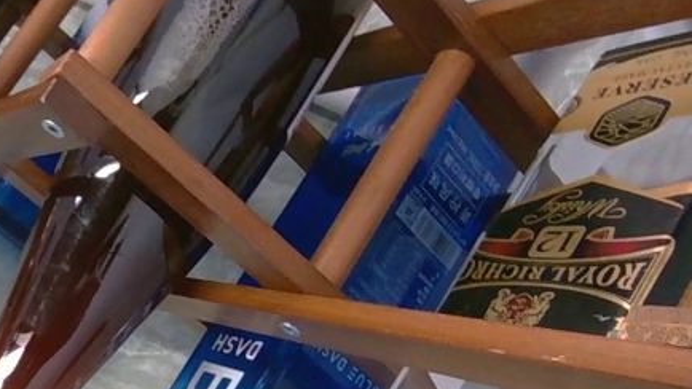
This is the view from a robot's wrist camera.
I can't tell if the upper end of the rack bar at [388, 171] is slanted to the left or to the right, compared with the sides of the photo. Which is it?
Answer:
To the right.
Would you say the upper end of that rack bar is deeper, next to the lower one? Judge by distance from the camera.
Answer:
Yes.
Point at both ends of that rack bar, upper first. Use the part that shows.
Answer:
[460, 51] and [324, 277]
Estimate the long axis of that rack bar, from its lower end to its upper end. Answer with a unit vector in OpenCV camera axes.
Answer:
[0.42, -0.78, 0.47]
